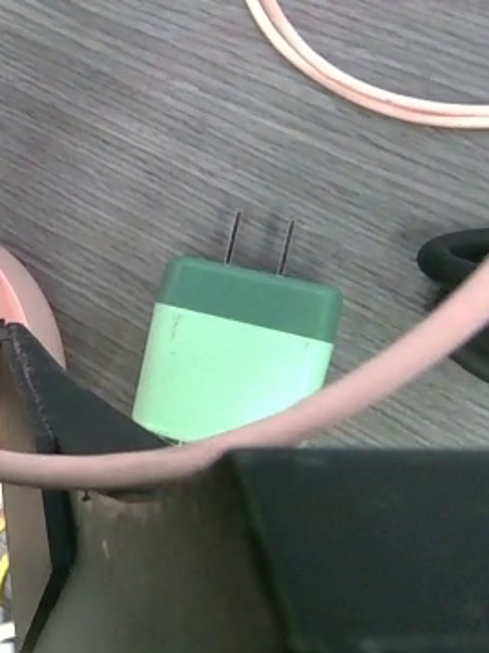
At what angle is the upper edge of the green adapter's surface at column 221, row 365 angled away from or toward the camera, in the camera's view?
Toward the camera by 3°

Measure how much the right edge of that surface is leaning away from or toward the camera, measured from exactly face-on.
Toward the camera by 1°

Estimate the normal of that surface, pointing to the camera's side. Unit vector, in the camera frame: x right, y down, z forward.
[0.00, 0.00, -1.00]

